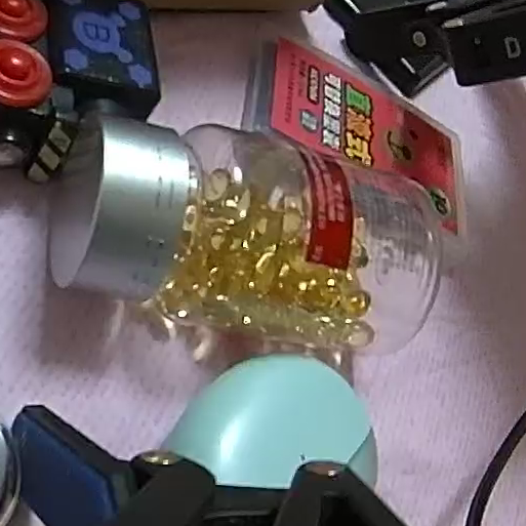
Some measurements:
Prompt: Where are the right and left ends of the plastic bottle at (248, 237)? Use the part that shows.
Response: (438, 283) and (54, 195)

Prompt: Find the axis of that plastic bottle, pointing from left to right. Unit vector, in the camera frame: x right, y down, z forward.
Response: [0.87, 0.18, 0.45]

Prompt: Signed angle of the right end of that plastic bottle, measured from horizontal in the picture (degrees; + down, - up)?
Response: 13

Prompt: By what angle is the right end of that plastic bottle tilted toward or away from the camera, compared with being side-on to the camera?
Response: 27 degrees away from the camera.

